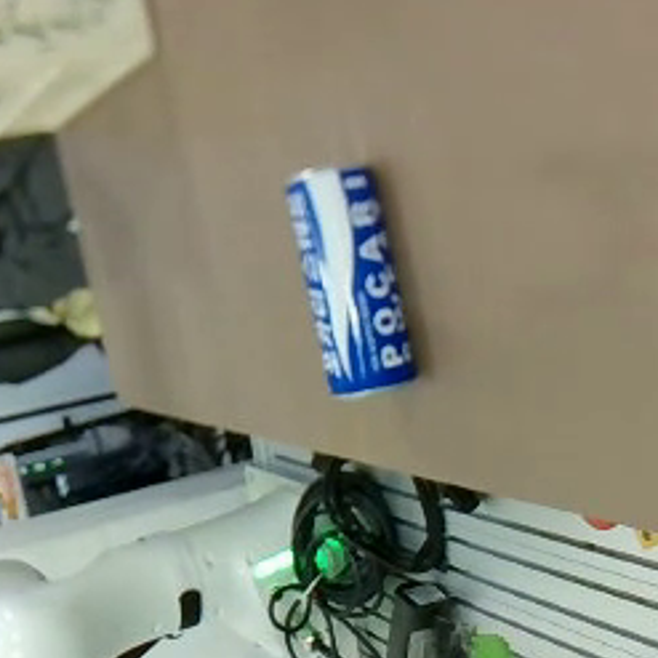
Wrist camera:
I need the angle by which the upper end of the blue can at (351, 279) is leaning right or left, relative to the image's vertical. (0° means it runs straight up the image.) 12 degrees left
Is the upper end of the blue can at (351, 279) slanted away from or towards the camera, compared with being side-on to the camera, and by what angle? 0 degrees
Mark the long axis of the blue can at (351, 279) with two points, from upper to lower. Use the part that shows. (325, 166) and (375, 393)
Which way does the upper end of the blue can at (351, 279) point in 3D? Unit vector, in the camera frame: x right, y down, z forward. x=-0.21, y=-0.98, z=-0.04
